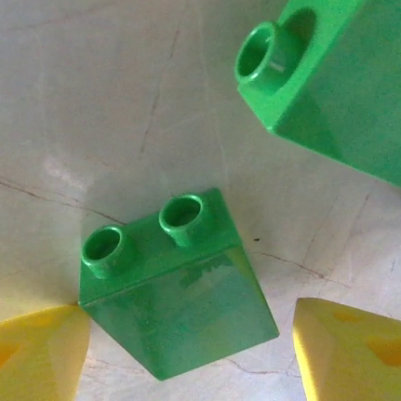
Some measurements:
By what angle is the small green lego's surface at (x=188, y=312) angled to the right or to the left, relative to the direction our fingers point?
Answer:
To the right by 10 degrees.
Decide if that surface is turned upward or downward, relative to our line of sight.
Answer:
Downward.
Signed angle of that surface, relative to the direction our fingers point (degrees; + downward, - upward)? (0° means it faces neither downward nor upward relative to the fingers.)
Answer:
11
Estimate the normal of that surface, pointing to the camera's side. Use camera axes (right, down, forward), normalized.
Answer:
[0.21, 0.63, -0.74]
